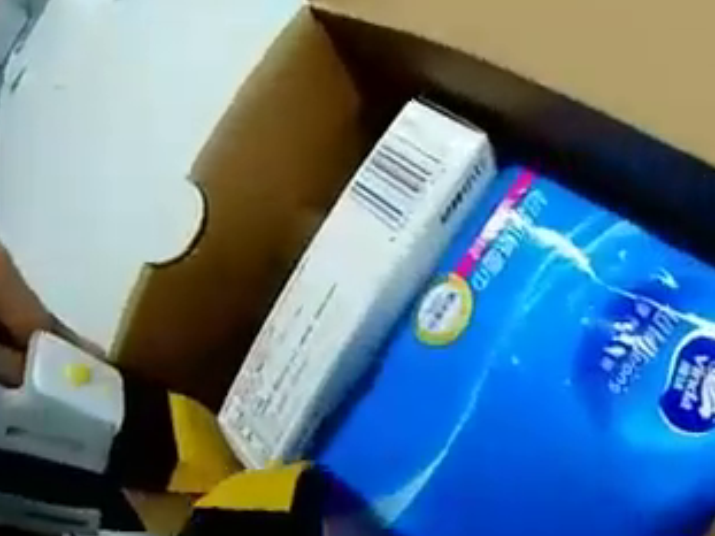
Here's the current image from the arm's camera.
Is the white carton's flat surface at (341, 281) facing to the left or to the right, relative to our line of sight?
to the left

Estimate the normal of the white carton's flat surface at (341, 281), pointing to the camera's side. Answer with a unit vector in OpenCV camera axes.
(-0.51, -0.20, -0.84)

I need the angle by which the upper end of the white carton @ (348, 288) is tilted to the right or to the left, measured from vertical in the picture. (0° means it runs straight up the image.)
33° to the right

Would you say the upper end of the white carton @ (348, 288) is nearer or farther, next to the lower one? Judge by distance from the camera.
nearer

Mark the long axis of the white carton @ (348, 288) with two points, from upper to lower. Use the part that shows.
(468, 120) and (242, 464)

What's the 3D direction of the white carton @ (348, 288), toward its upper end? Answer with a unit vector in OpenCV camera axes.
(0.56, -0.82, -0.14)

